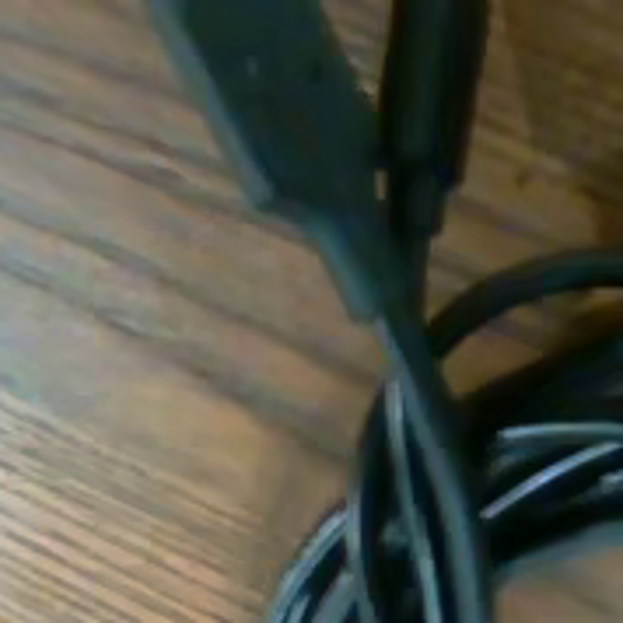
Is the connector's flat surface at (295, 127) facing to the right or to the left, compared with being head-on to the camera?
To the right.

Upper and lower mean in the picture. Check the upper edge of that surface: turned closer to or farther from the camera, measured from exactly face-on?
Farther from the camera.

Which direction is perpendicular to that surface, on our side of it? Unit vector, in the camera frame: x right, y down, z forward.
x=0.50, y=-0.42, z=-0.75

